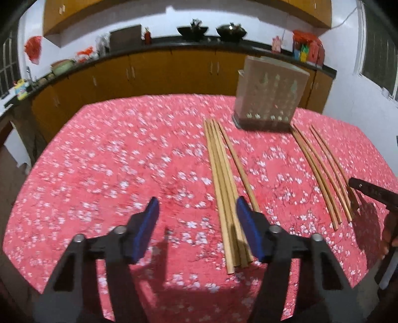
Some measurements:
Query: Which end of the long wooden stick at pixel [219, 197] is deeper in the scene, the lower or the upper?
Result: The upper end.
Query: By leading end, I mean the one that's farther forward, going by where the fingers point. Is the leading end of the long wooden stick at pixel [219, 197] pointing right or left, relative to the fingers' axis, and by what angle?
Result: Left by 4 degrees.
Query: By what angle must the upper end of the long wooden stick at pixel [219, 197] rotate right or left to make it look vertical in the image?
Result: Turn it right by 10 degrees.
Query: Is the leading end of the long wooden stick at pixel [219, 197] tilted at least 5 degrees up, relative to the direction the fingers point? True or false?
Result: True.
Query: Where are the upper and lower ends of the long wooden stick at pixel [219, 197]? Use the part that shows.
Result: [205, 120] and [230, 273]
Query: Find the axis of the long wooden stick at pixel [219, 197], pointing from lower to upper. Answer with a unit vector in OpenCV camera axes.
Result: (-0.07, -0.71, 0.71)
